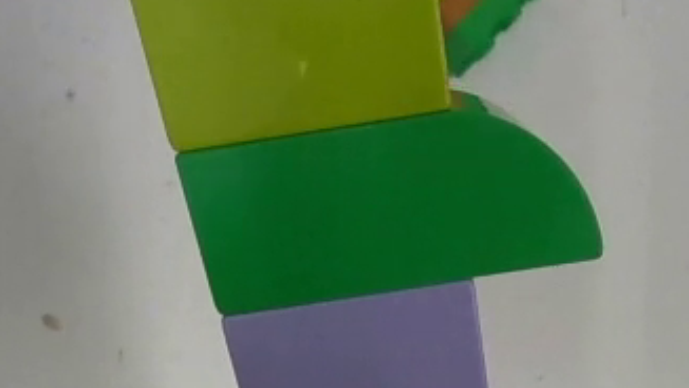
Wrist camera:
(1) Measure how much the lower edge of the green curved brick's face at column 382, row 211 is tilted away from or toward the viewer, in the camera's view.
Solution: Away by 5 deg
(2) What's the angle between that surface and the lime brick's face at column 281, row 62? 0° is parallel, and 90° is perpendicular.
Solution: 6 deg
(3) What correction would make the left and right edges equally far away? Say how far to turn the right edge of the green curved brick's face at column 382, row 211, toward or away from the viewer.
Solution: Turn it away from the viewer by 2 deg
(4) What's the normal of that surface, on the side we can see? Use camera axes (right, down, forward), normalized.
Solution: (-0.08, 0.08, -0.99)
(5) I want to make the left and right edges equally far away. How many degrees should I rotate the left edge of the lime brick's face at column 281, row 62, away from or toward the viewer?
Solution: Turn it toward the viewer by 8 deg
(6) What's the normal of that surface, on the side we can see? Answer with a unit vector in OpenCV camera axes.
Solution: (-0.07, 0.18, -0.98)
